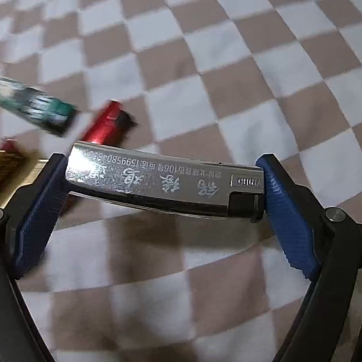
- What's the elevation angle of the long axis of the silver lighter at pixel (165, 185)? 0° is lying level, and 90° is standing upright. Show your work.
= Ends: right (266, 195); left (66, 165)
Axis, left to right (right, down, forward): (0.99, 0.14, -0.01)
Up: (-0.10, -0.26, -0.96)
Result: 8°
